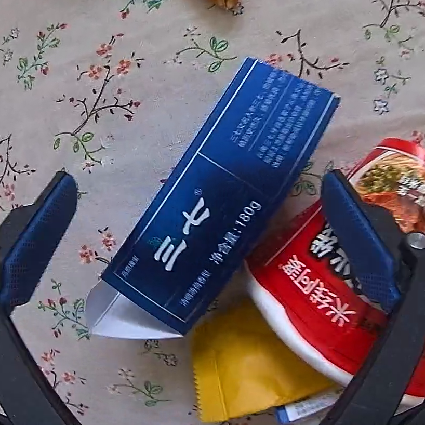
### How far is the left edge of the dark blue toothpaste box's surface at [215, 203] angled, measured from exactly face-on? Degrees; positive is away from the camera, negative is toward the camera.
5

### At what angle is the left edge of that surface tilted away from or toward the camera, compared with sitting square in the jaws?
9 degrees away from the camera.

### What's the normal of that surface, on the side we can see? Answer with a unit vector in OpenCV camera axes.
[-0.10, 0.07, -0.99]

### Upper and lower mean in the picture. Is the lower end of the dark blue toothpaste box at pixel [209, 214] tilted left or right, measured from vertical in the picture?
Left.

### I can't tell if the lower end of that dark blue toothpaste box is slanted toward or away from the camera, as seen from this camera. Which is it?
Away from the camera.

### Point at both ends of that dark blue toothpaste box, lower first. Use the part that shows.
[110, 345] and [298, 72]

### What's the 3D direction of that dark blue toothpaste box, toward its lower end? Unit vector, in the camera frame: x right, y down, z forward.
[-0.55, 0.83, 0.13]

